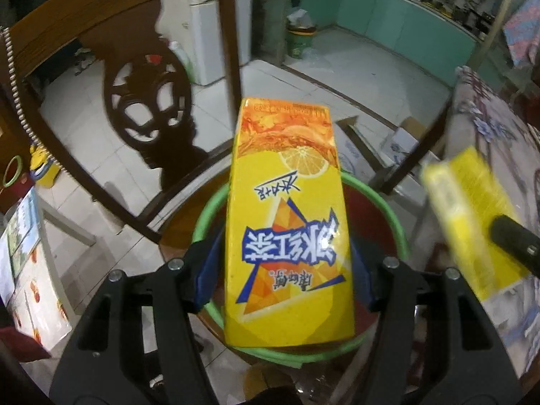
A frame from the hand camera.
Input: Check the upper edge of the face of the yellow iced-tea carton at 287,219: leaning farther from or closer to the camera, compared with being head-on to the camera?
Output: farther from the camera
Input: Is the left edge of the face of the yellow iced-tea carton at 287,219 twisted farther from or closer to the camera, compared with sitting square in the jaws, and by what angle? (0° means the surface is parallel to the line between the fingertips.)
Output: 8° closer to the camera
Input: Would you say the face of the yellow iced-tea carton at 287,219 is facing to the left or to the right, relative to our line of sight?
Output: to the right
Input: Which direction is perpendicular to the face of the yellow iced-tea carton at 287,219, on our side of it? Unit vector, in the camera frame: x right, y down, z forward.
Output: (0.09, -0.37, -0.93)
